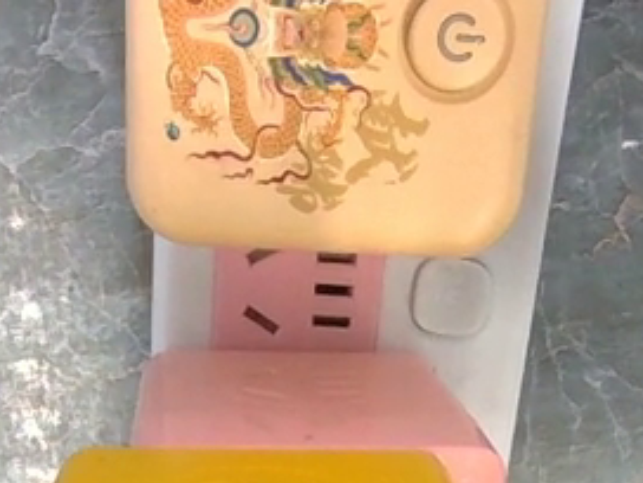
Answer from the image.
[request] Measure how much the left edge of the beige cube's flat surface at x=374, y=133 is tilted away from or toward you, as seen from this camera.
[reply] Toward me by 8 degrees
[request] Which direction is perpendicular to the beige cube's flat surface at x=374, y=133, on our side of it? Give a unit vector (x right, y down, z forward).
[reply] x=0.09, y=0.15, z=-0.99
